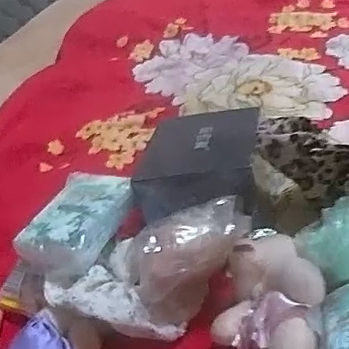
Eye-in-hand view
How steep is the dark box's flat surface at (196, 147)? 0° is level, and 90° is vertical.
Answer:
3°.
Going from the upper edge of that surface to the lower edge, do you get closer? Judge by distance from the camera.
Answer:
Yep.
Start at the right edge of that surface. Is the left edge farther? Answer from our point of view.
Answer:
Yep.
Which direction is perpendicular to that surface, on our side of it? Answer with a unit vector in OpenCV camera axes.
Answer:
(-0.27, -0.80, -0.54)
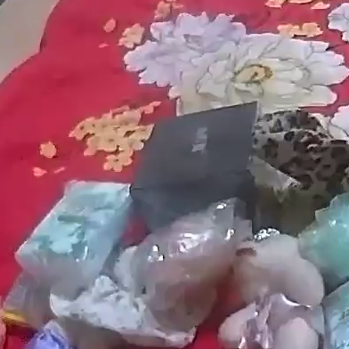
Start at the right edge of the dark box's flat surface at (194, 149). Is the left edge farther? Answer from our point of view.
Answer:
Yep.
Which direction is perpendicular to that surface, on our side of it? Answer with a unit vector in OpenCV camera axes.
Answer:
(-0.34, -0.76, -0.55)
